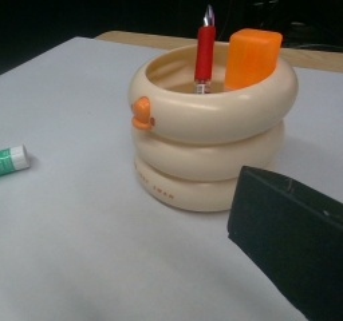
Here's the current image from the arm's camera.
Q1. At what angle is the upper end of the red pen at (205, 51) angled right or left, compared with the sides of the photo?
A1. Right by 6°

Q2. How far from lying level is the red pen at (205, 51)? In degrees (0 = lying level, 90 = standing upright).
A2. 50°

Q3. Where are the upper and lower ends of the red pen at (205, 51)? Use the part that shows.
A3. (210, 5) and (201, 92)

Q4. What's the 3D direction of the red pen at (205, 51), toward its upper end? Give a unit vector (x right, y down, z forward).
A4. (0.10, -1.00, -0.02)

